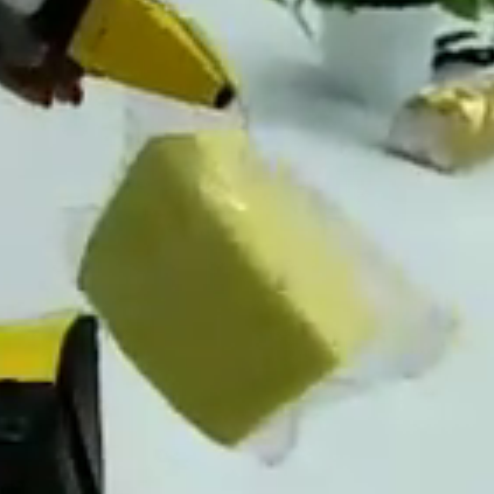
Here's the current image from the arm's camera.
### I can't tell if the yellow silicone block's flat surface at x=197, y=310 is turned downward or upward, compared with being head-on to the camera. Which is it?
down

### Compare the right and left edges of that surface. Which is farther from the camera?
left

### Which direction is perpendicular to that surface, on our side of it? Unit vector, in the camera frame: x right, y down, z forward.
x=-0.54, y=0.08, z=-0.84

